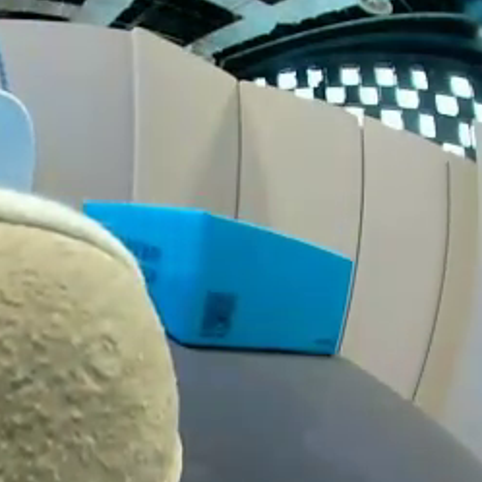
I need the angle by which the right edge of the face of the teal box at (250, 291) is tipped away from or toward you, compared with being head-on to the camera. Away from me by 43 degrees
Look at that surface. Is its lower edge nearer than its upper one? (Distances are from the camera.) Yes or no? No
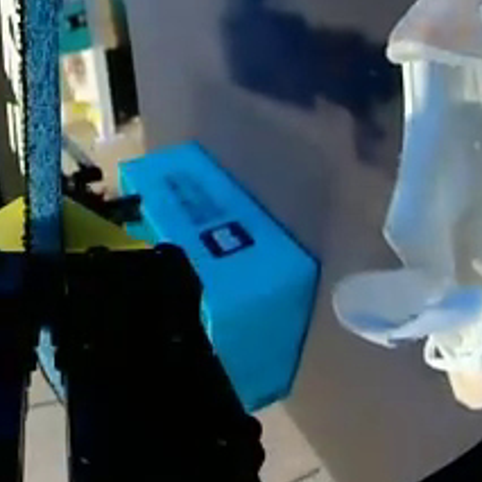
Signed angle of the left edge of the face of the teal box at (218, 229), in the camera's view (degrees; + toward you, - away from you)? -3
